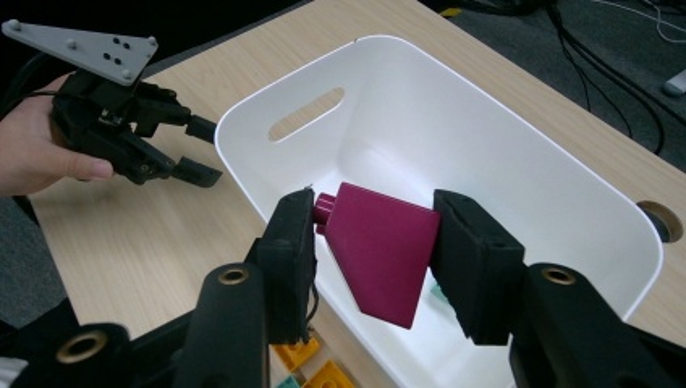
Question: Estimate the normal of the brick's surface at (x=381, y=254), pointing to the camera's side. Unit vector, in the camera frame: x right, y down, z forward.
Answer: x=-0.01, y=-0.08, z=-1.00

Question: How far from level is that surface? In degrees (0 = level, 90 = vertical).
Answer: 26 degrees

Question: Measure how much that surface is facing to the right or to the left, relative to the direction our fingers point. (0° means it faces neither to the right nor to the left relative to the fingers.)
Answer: To the left by 1 degree

